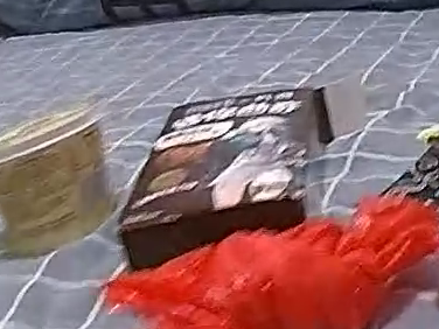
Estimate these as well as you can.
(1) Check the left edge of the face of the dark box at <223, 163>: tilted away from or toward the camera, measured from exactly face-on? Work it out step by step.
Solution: Normal (right, down, forward): (-0.20, -0.90, -0.40)
Result: away
